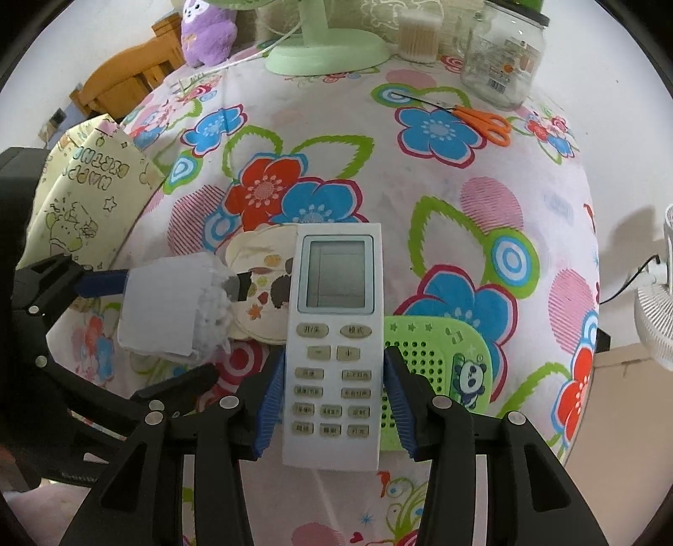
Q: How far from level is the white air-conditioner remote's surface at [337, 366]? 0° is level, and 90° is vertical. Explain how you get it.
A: Normal (right, down, forward): (-0.12, -0.42, -0.90)
Up: (-0.08, -0.35, -0.93)
Result: 5°
